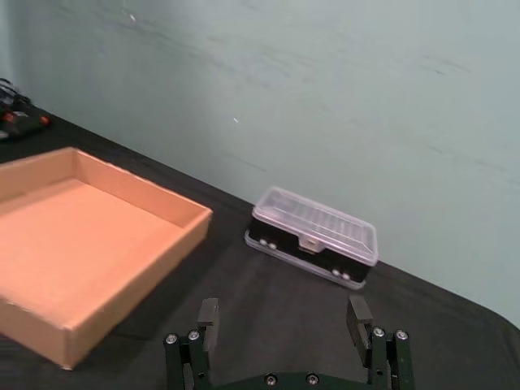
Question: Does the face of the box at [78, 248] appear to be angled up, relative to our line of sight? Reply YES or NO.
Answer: YES

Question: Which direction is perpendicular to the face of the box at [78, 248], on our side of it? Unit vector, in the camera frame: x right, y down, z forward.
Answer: (0.29, -0.86, -0.43)

